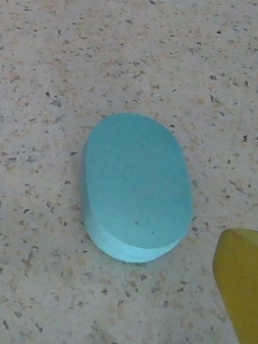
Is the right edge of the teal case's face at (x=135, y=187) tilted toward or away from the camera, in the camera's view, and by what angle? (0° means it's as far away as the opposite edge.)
17° away.

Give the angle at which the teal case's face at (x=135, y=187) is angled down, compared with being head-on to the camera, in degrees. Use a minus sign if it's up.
-26

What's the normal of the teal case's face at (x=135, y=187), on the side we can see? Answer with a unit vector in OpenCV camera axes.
(0.25, -0.46, -0.85)

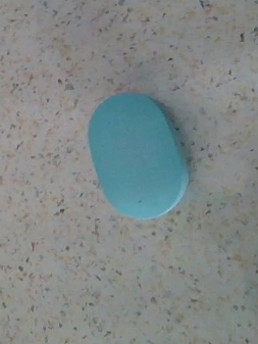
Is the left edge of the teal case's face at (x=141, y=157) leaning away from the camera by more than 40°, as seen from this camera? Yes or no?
No.

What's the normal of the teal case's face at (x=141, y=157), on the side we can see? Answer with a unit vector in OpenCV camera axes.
(-0.29, 0.05, -0.95)

